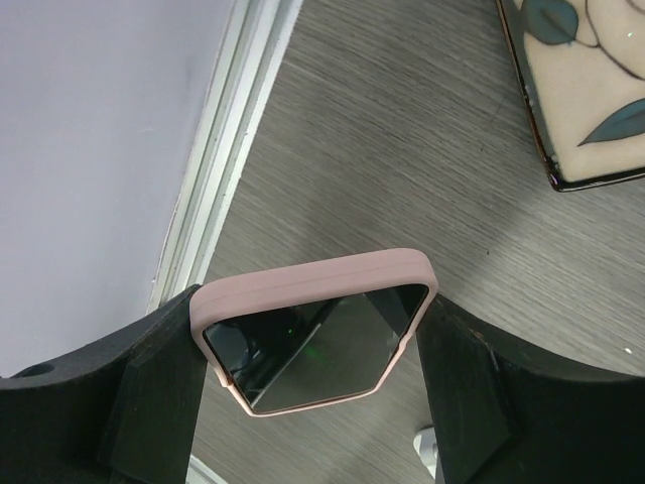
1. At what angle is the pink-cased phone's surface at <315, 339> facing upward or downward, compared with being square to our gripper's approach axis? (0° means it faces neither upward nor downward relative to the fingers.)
down by 1 degree
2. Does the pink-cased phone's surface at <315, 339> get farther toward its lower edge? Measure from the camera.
yep
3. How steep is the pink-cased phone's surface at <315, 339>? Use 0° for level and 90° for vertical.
46 degrees
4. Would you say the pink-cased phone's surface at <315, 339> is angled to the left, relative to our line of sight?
nope
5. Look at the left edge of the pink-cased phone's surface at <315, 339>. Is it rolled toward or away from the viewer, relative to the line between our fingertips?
toward
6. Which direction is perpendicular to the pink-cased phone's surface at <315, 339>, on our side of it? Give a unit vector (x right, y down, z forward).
x=0.21, y=0.76, z=-0.62
